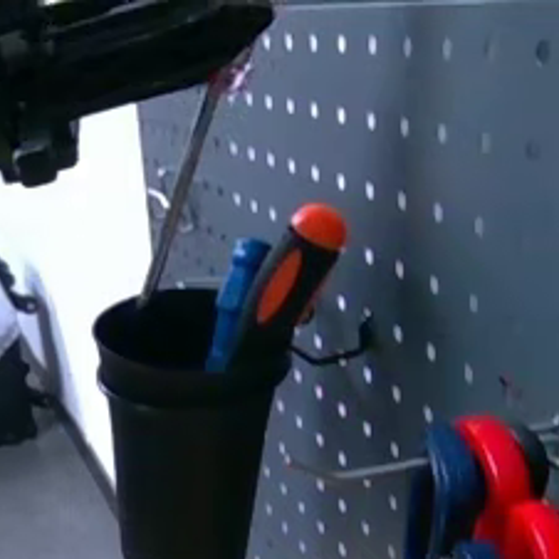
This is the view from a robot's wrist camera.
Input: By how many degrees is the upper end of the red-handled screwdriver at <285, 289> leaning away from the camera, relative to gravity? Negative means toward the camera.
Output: 0
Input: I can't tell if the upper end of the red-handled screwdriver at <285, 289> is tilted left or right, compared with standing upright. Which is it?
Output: right
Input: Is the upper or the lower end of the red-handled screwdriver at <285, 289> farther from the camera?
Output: the lower end
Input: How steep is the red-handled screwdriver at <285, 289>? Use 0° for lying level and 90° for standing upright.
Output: 57°
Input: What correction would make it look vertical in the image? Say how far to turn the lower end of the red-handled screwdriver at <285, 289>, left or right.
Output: turn it right by 29°
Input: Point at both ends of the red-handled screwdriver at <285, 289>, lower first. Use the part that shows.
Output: <242, 367> and <331, 207>
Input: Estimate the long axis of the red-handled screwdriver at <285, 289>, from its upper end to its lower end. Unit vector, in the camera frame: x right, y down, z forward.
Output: x=-0.46, y=0.86, z=0.23
